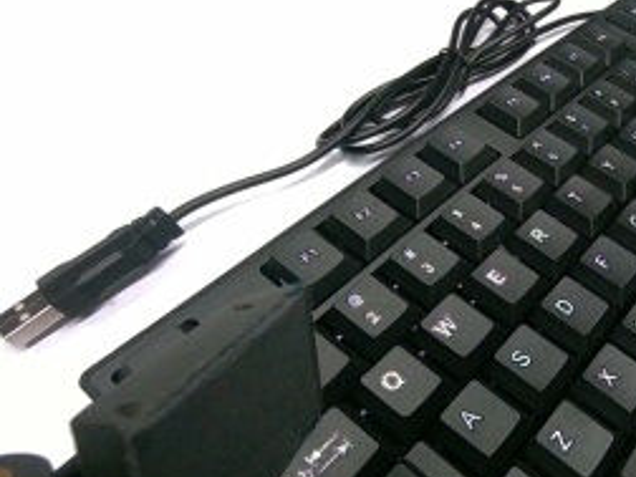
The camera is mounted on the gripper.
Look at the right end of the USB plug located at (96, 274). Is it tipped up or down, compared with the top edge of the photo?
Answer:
Up
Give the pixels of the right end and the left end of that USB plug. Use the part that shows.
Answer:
(173, 218) and (5, 339)
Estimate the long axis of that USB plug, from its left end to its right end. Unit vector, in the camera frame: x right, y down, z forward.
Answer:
x=0.71, y=-0.66, z=0.24
